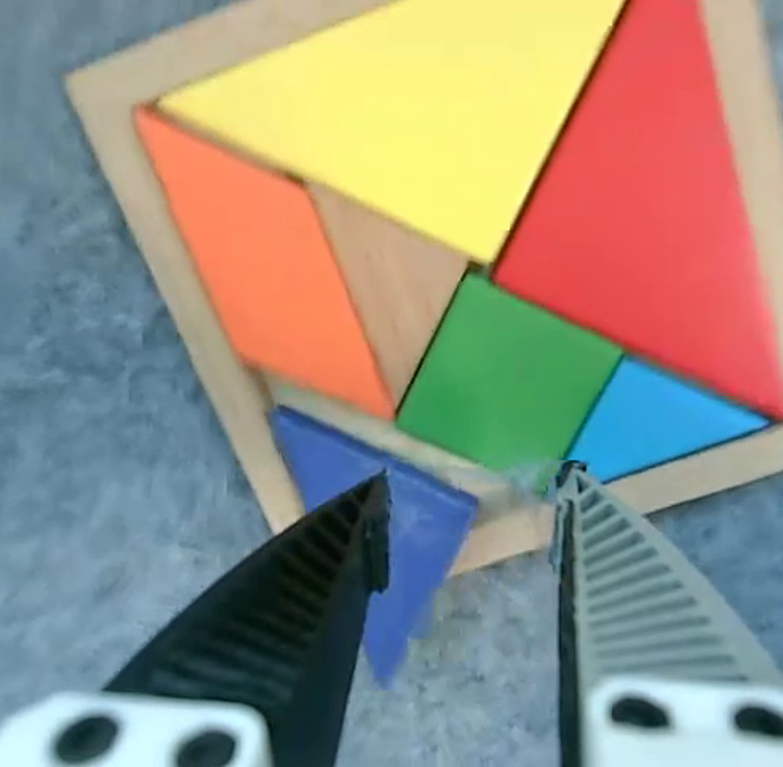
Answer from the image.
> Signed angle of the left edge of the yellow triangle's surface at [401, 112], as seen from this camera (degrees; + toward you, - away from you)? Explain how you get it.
Normal (right, down, forward): x=-0.07, y=0.28, z=-0.96
Result: -3
